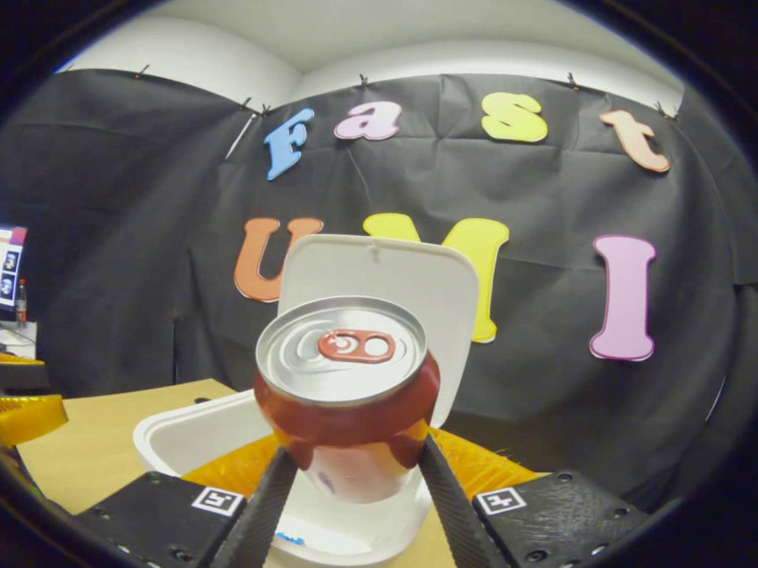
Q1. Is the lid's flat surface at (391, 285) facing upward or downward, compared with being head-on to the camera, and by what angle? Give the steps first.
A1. Normal (right, down, forward): (-0.32, -0.05, -0.95)
Result: 2° upward

